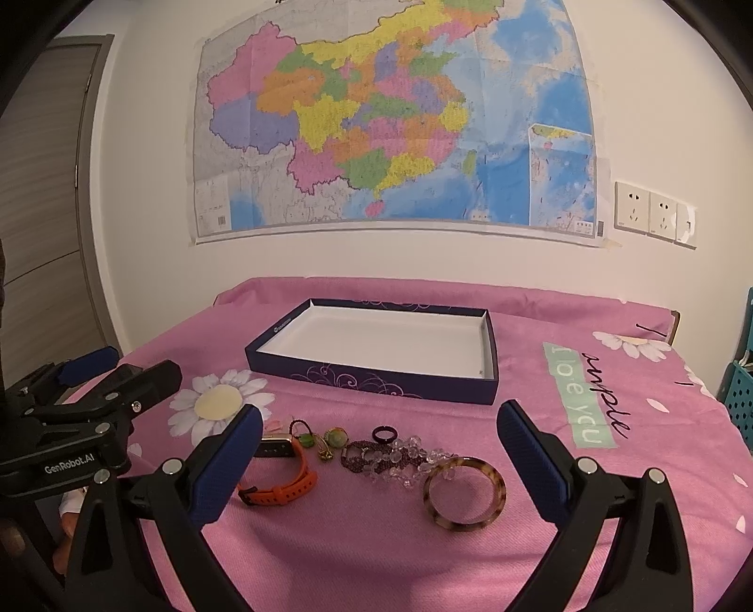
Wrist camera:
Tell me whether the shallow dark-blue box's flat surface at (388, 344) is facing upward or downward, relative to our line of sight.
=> Upward.
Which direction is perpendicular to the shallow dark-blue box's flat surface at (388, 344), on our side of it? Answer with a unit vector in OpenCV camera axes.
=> x=-0.04, y=-0.92, z=-0.39
